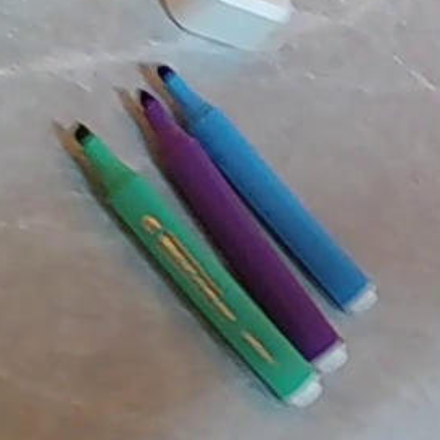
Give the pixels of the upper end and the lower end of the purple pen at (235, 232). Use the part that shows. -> (140, 94) and (334, 368)
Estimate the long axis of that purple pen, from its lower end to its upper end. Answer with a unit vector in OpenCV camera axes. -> x=-0.58, y=-0.81, z=0.13
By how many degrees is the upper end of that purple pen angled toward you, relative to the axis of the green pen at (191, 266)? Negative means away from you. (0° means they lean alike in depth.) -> -9
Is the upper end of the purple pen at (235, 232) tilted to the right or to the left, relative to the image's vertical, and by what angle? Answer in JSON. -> {"direction": "left", "degrees": 35}
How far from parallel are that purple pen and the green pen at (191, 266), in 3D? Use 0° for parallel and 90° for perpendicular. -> 10°
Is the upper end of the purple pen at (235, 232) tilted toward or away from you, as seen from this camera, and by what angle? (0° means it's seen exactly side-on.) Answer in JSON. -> {"direction": "away", "degrees": 7}
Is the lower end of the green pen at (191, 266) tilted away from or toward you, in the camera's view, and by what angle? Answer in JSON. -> {"direction": "away", "degrees": 2}
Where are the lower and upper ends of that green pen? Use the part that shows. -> (312, 402) and (75, 127)
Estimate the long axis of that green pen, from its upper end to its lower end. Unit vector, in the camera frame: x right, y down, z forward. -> x=0.66, y=0.75, z=0.02
